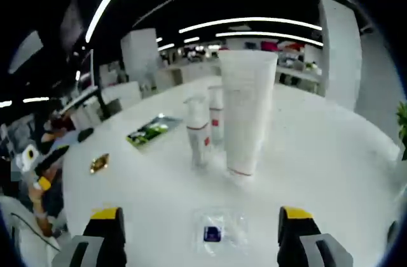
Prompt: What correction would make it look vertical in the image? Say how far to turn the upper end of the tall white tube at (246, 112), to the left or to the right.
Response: Turn it to the left by 4 degrees.

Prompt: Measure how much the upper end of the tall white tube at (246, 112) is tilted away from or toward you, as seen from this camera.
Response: Toward me by 27 degrees.

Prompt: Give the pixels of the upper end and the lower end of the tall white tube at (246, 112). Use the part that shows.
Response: (247, 49) and (238, 174)

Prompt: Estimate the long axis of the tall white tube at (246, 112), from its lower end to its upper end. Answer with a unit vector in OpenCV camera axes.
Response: x=-0.07, y=-0.86, z=-0.51

